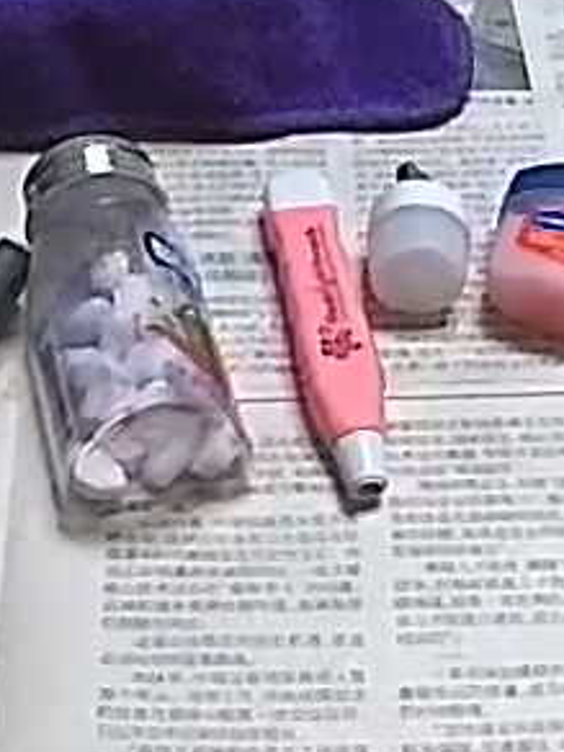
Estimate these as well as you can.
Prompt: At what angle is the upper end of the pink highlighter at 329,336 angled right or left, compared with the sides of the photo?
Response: 14° left

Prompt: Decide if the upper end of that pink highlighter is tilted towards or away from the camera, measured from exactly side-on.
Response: Away

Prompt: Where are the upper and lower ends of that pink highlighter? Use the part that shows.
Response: 287,166 and 369,507

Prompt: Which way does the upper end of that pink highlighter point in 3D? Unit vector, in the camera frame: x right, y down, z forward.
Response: x=-0.17, y=-0.79, z=0.58

